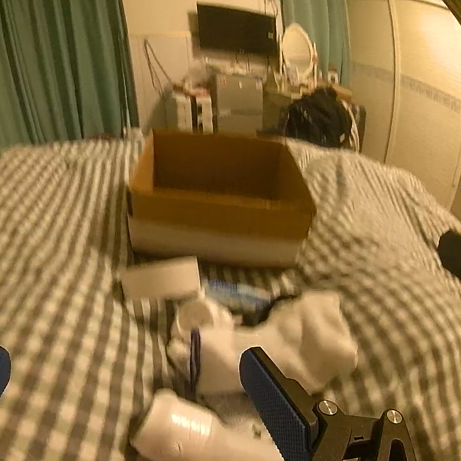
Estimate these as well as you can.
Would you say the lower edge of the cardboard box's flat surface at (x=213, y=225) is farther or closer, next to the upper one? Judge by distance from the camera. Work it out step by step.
Normal (right, down, forward): [0.07, 0.62, -0.78]
Result: farther
